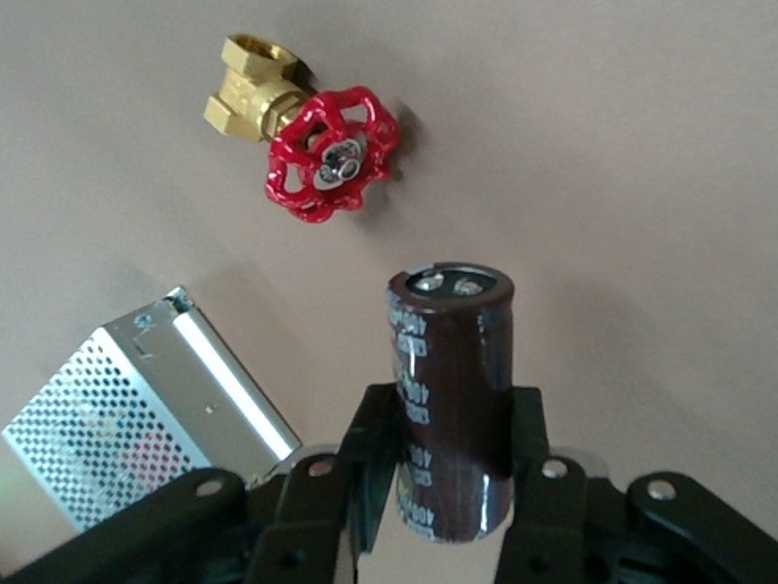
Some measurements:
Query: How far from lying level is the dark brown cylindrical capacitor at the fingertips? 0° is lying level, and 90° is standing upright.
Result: 2°
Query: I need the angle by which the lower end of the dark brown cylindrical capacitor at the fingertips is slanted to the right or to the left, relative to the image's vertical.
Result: 3° right
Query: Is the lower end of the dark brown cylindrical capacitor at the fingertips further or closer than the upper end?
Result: further
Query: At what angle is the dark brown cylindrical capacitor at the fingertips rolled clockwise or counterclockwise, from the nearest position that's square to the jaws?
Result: 1° CCW
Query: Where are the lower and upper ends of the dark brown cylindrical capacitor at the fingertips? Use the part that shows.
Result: <462, 543> and <448, 262>
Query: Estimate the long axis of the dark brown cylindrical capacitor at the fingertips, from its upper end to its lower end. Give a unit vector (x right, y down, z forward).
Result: [0.07, 0.94, 0.33]
